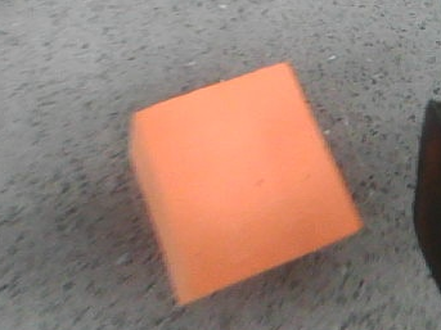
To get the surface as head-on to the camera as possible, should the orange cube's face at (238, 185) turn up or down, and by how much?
Turn it 15 deg down.
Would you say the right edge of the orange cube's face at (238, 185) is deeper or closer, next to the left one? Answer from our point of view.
Deeper.
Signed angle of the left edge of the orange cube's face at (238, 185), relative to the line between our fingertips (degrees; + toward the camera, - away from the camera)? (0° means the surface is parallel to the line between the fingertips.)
6
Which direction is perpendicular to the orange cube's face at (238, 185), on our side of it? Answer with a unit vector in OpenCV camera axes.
[0.17, -0.28, -0.94]
